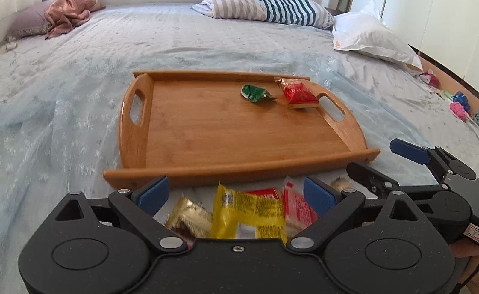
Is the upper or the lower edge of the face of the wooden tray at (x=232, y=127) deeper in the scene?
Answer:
the upper edge
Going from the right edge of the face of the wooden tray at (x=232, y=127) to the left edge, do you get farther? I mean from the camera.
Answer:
no
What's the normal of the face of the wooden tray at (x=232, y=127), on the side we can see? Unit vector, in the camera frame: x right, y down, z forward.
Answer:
[0.16, -0.72, -0.67]
